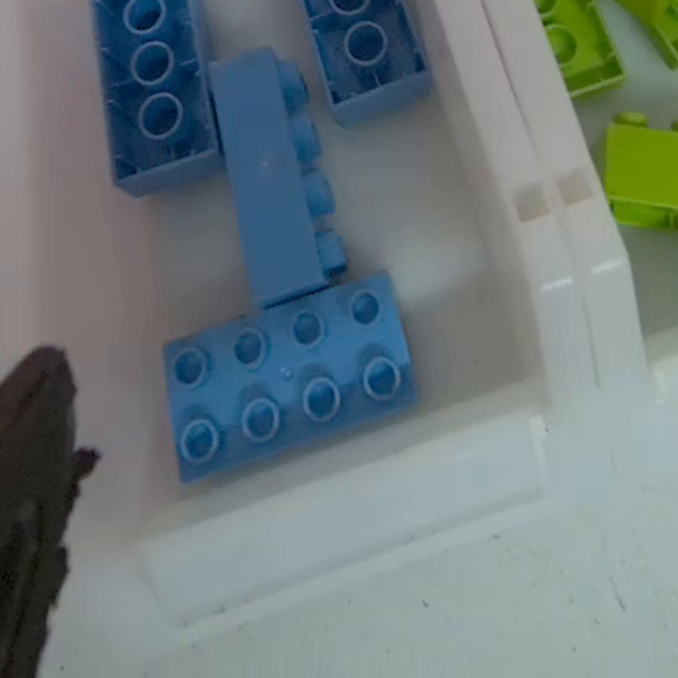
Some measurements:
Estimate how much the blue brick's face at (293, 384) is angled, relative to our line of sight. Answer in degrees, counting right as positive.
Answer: -10
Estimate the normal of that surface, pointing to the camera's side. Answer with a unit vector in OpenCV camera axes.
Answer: (-0.12, 0.00, -0.99)
